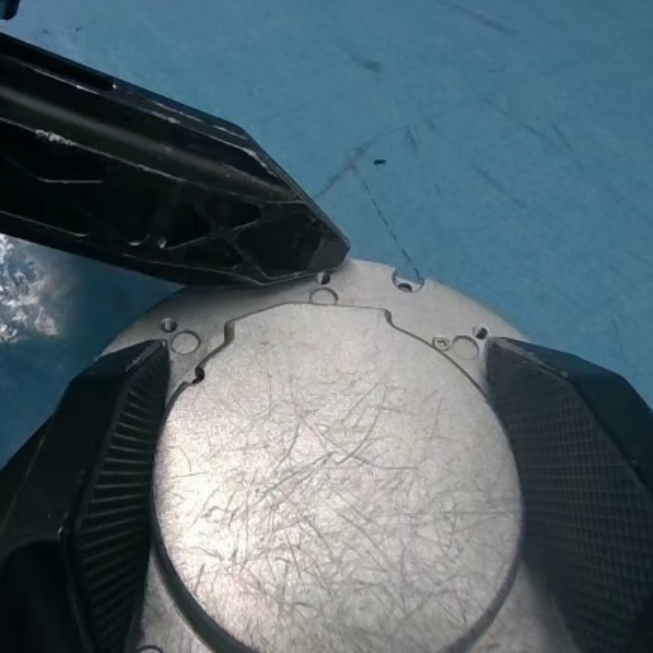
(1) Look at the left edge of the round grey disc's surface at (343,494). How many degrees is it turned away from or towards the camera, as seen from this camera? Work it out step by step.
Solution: Normal (right, down, forward): (0.11, -0.55, -0.82)
Result: Towards by 8°
